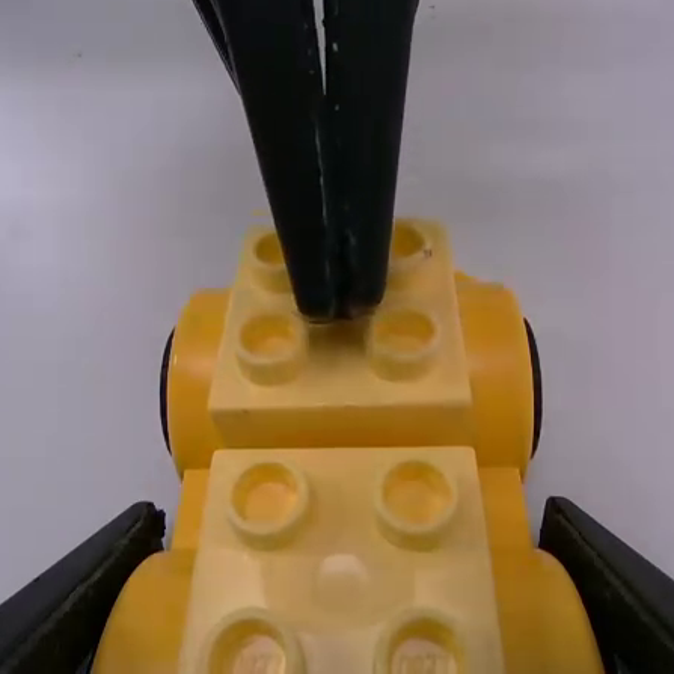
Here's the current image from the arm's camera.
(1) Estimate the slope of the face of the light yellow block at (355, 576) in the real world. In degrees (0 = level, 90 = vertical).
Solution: 2°
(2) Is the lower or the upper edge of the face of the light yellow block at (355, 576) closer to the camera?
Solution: Lower
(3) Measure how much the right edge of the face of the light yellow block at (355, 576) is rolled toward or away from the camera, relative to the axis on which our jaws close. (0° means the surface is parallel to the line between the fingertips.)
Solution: 3° toward
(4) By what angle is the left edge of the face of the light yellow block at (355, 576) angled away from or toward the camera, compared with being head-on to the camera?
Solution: 3° away
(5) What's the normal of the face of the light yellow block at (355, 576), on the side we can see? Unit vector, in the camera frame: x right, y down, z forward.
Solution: [-0.08, -0.61, -0.79]
